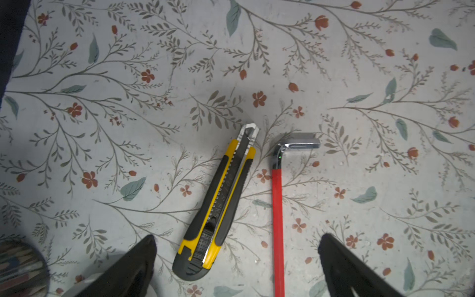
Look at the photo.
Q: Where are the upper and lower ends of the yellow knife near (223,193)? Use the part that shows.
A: (252,122) and (187,282)
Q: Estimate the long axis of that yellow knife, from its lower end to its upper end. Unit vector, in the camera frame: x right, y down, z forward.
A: [0.40, -0.92, 0.05]
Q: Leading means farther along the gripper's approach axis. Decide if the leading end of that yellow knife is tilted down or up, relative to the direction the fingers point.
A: Up
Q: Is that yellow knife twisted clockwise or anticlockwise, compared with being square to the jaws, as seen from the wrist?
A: Clockwise
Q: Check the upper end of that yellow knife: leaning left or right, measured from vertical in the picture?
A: Right
